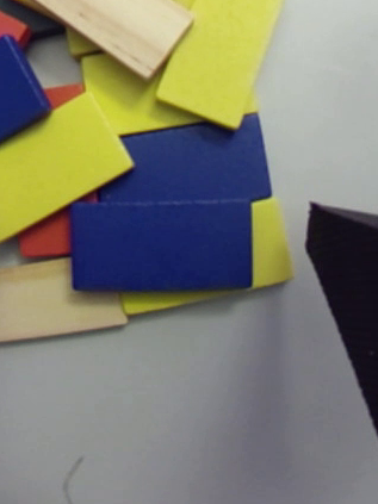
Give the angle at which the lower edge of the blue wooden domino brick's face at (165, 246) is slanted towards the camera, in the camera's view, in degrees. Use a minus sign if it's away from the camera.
-5
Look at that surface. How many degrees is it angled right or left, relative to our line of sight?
0°
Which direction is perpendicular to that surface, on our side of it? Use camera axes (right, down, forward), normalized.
x=0.05, y=0.09, z=-0.99
